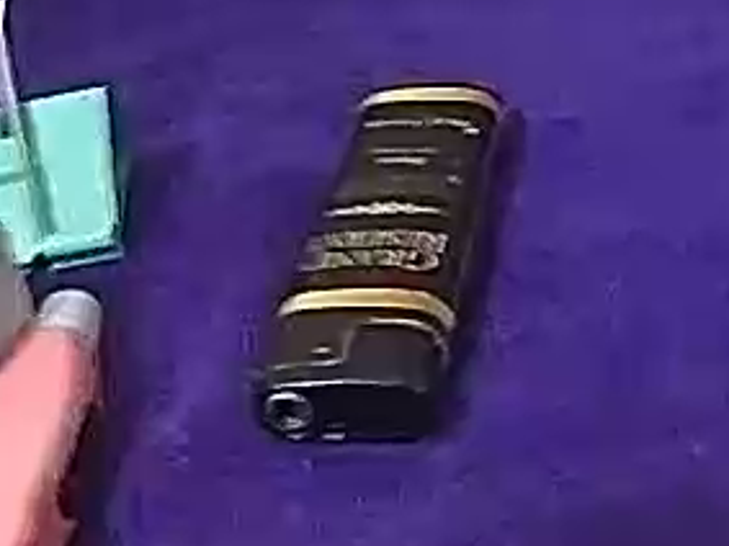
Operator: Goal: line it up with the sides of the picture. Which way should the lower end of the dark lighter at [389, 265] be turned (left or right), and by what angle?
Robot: Turn it right by 16 degrees
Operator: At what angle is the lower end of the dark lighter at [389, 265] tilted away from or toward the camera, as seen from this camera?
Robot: Toward by 53 degrees
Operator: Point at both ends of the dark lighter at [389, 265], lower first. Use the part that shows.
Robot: [335, 456] and [448, 76]
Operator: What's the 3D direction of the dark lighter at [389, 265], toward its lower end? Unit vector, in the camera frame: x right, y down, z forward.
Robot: x=-0.17, y=0.60, z=-0.78
